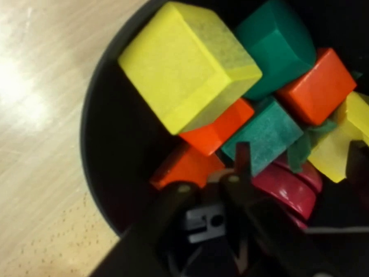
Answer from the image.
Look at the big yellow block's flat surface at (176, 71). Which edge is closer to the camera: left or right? The right edge
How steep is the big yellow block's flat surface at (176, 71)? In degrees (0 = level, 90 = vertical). 25°
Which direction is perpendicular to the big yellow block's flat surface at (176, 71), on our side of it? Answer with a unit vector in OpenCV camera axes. [-0.46, 0.26, -0.85]
